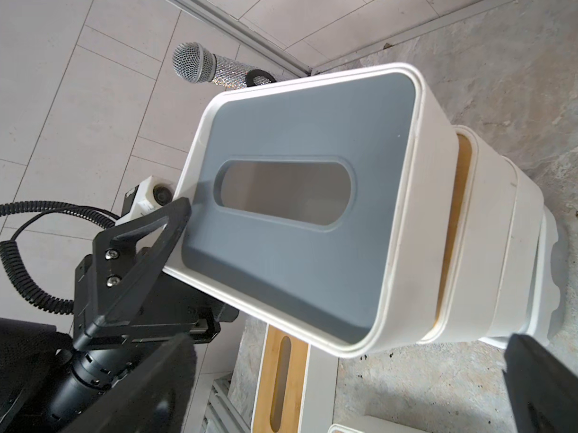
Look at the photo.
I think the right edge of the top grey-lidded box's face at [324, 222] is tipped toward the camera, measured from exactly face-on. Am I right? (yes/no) Yes
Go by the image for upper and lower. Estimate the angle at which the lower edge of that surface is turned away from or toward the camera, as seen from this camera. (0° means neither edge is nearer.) Toward the camera by 6°
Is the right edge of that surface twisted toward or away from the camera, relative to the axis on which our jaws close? Toward the camera
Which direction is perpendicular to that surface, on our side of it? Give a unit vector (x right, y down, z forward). [-0.72, -0.10, -0.69]
